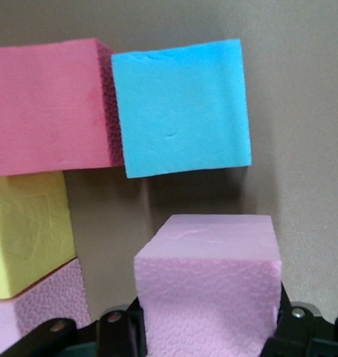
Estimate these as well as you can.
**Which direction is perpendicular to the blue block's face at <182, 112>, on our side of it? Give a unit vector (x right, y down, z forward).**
(-0.25, 0.09, -0.96)

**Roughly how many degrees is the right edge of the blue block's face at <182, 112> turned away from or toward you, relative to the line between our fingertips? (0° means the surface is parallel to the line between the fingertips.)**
2 degrees toward me

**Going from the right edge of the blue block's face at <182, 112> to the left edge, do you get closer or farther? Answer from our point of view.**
farther

